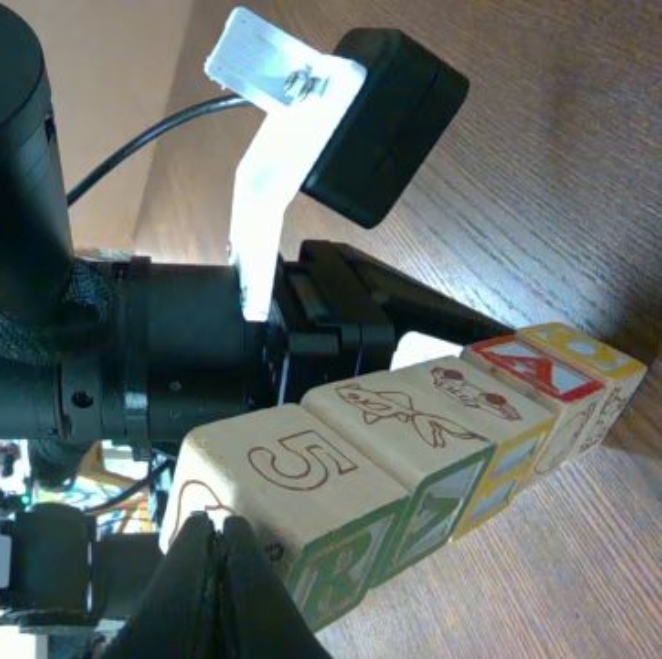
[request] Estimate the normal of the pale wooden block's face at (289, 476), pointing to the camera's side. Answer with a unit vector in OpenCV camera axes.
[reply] [0.29, -0.86, -0.42]
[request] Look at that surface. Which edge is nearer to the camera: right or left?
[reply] Left.
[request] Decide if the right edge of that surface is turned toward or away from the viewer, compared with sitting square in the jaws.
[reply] Away.
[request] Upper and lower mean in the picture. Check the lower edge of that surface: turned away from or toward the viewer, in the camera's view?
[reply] Toward.
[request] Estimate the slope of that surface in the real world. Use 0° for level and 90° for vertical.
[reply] 87 degrees.
